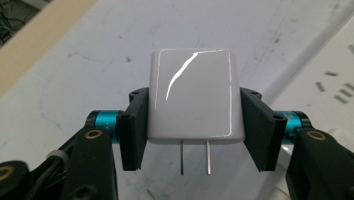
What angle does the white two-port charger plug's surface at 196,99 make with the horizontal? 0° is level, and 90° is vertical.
7°.

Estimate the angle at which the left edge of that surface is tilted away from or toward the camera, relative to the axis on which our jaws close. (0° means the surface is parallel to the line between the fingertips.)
4° away from the camera.

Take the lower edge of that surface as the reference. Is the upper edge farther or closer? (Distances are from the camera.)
Farther.

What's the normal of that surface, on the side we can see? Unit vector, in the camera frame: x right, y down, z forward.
[-0.07, -0.27, -0.96]

